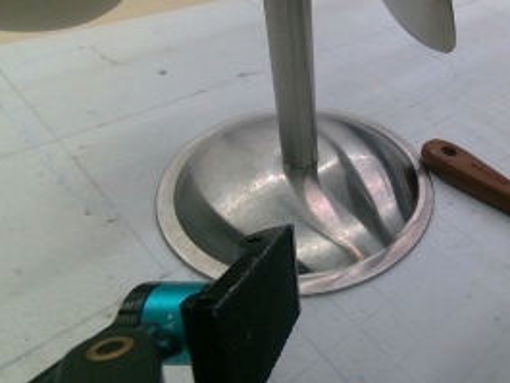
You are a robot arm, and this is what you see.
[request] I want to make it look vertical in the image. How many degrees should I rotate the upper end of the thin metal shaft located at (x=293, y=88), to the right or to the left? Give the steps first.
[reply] Ends: upper (x=287, y=0); lower (x=300, y=167)
Result: turn it 4 deg to the right
